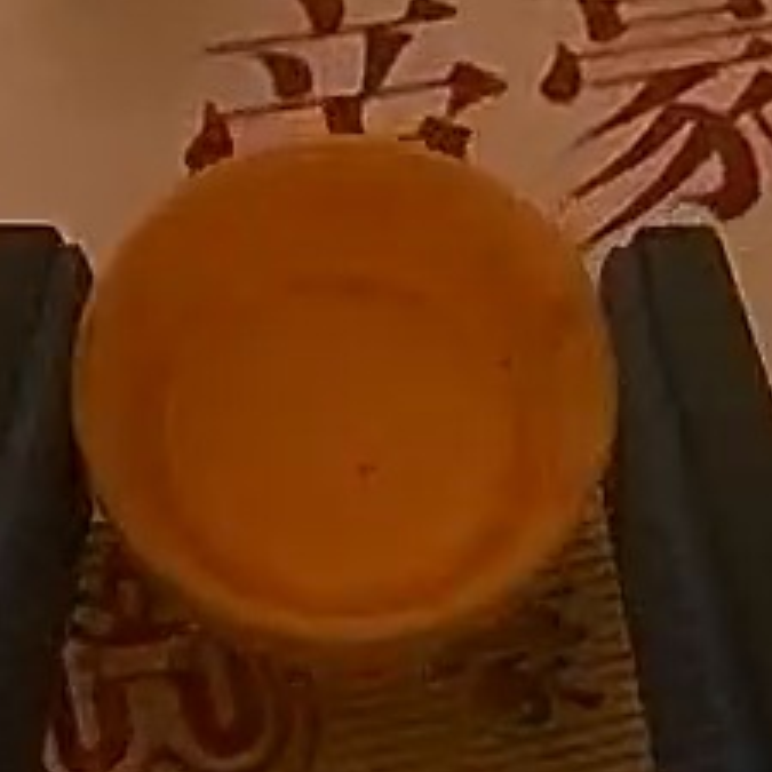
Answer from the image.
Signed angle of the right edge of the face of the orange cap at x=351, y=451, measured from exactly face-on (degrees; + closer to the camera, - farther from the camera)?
-5
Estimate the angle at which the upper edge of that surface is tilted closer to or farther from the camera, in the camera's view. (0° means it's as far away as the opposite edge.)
12 degrees farther.
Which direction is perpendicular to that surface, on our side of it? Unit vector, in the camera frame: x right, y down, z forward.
(0.10, -0.24, -0.97)
